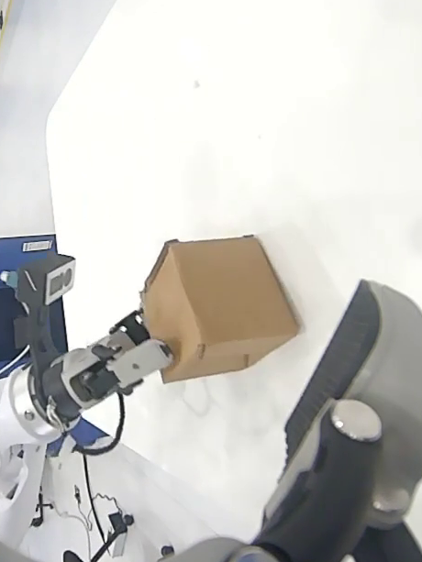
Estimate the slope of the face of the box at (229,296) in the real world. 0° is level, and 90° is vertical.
80 deg.

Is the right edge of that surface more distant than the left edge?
Yes.

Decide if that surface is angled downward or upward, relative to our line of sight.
Upward.

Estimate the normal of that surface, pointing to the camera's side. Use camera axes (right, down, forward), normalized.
(0.36, -0.44, -0.82)

